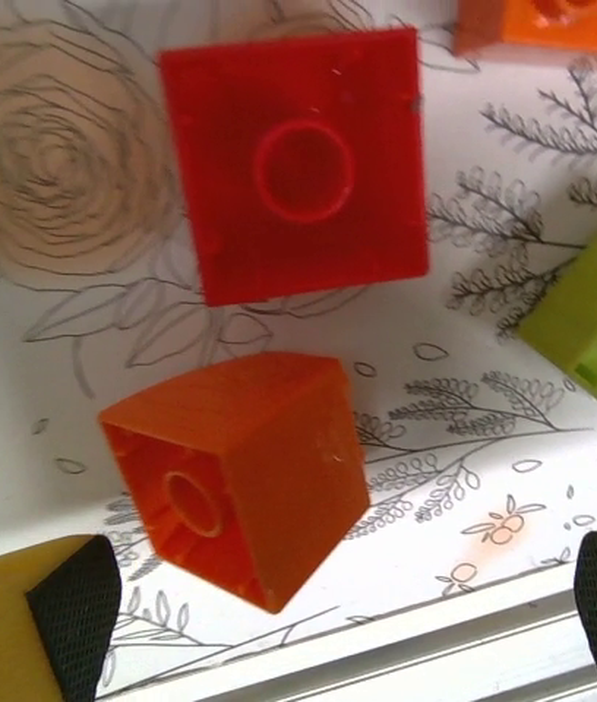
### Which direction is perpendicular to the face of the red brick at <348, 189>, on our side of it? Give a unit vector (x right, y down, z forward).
(0.08, 0.35, -0.93)

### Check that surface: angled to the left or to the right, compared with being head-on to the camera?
Right.

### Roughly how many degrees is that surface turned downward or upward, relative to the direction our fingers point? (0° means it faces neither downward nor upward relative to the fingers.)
5° up.

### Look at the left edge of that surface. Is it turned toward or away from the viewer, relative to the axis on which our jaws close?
Toward.

